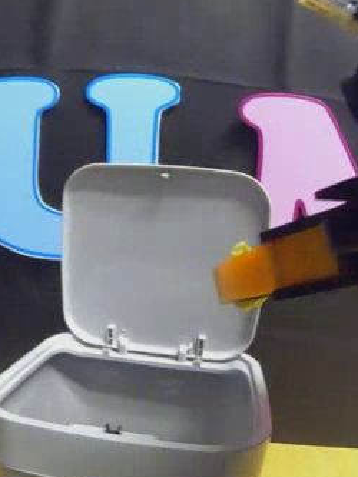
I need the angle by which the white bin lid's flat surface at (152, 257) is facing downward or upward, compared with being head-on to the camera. down by 14°
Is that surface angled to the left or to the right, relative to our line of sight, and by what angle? left by 7°
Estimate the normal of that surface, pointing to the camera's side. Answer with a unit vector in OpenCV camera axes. x=-0.06, y=0.19, z=-0.98
